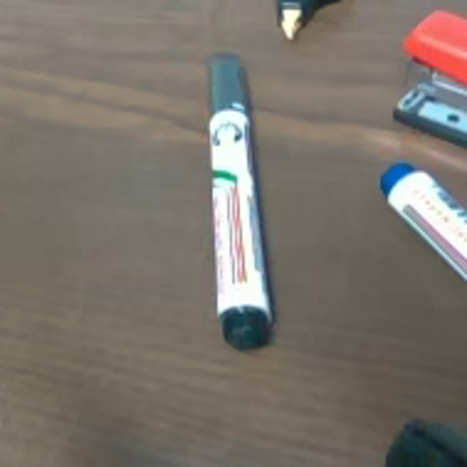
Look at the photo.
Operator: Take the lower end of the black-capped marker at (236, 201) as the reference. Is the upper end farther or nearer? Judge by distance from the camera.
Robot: Farther.
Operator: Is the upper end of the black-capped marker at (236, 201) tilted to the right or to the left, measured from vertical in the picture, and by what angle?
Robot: To the left by 5 degrees.
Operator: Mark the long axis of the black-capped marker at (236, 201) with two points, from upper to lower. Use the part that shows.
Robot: (222, 55) and (248, 349)
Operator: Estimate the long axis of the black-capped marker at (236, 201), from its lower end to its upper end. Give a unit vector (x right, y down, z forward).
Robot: (-0.05, -0.75, 0.66)
